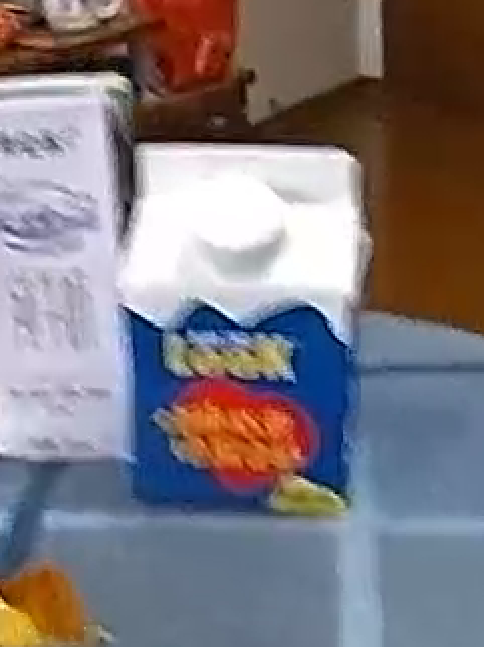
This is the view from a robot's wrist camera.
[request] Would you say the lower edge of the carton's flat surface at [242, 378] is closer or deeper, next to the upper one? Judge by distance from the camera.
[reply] Deeper
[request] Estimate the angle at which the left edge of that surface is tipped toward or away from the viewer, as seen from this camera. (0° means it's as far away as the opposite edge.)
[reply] 7° away from the viewer
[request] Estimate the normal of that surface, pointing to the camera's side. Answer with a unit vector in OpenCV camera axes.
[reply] x=-0.11, y=0.33, z=-0.94
